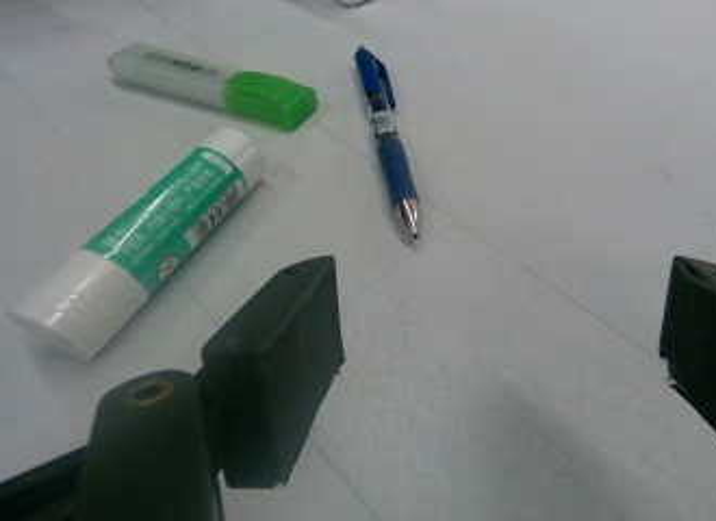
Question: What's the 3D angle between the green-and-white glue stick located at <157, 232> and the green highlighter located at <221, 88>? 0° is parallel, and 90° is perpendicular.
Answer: 88 deg

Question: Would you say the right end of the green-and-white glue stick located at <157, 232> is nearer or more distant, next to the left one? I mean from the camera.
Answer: more distant

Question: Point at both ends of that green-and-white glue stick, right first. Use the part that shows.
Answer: <252, 142> and <43, 340>

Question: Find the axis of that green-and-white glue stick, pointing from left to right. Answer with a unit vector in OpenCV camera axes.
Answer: (0.47, -0.73, 0.50)

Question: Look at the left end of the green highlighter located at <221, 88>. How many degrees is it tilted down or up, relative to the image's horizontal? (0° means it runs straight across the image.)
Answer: up by 16 deg

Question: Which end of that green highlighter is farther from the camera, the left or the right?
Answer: the left end

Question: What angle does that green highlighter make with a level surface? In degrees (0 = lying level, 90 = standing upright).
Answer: 1 deg

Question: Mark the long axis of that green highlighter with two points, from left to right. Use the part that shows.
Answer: <107, 55> and <316, 114>

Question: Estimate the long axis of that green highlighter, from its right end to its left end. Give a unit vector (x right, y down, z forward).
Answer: (-0.85, -0.32, 0.42)

